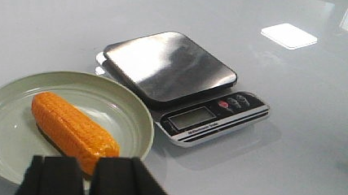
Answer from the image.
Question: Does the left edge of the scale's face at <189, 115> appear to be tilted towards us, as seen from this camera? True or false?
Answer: True

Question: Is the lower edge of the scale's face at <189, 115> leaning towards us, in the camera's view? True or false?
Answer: True

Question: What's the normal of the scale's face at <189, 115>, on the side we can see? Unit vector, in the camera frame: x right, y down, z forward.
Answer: x=0.23, y=-0.73, z=-0.64

